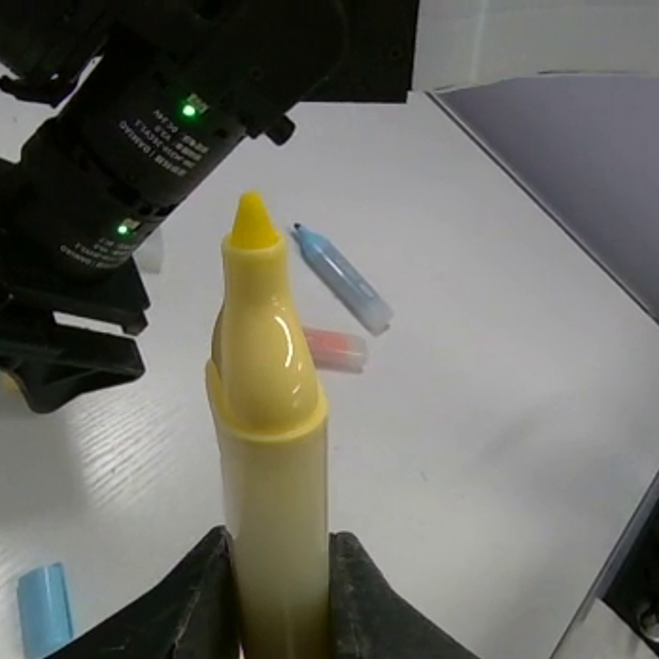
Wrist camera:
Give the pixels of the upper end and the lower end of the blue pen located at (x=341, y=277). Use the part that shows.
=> (x=293, y=225) and (x=388, y=327)
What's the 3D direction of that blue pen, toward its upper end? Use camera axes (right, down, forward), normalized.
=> x=-0.67, y=-0.72, z=0.17
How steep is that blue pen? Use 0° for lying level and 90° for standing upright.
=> 1°
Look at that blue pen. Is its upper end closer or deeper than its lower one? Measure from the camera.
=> deeper
